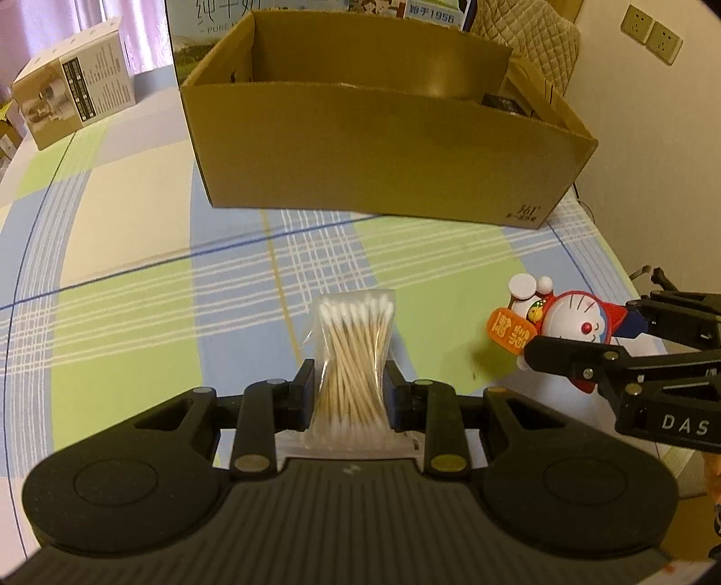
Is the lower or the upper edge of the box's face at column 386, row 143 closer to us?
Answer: Upper
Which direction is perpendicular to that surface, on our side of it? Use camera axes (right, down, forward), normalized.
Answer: (0.03, 0.89, -0.45)
